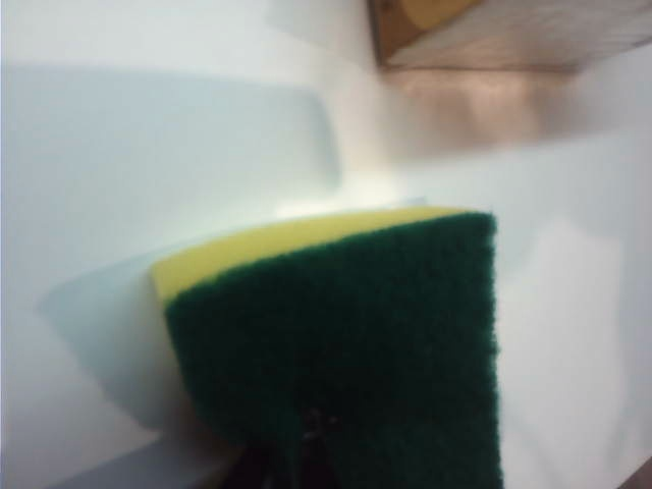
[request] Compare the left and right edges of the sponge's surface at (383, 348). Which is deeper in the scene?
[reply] Right
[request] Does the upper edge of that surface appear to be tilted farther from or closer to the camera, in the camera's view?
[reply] Closer
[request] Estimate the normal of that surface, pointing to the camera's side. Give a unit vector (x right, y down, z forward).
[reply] [0.40, 0.07, -0.91]
